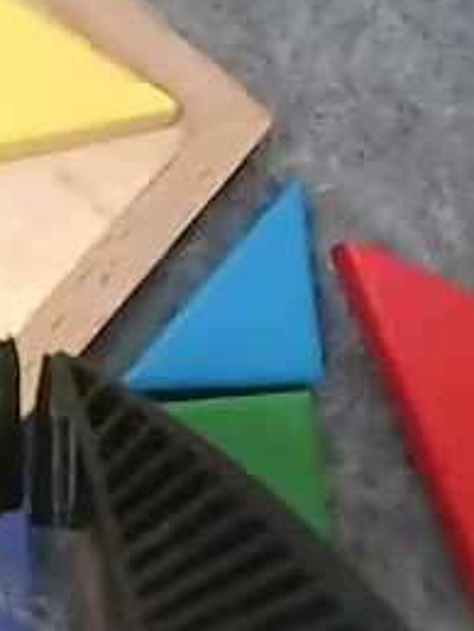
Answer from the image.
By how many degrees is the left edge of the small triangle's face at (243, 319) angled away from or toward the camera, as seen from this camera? 17 deg toward the camera.
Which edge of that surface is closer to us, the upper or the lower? The lower edge.
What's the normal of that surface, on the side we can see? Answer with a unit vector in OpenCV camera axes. (0.29, -0.16, -0.94)
